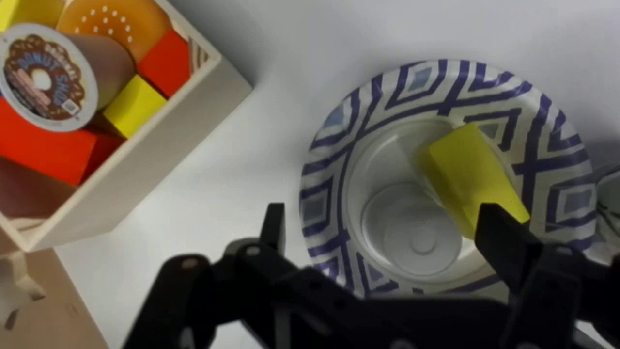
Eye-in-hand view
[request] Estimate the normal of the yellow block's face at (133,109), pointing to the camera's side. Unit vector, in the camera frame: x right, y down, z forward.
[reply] [-0.02, 0.02, -1.00]
